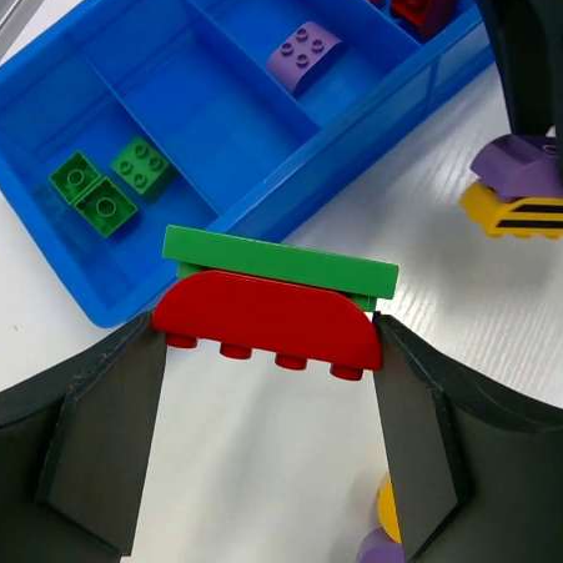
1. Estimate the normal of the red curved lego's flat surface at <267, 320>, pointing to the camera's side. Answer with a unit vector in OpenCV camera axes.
[-0.07, 0.16, -0.98]
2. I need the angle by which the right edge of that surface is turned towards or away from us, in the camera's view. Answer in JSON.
{"direction": "towards", "degrees": 6}
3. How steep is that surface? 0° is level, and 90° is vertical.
22°
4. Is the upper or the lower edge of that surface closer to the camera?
upper
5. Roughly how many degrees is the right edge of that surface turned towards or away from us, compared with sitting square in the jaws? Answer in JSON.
{"direction": "towards", "degrees": 3}
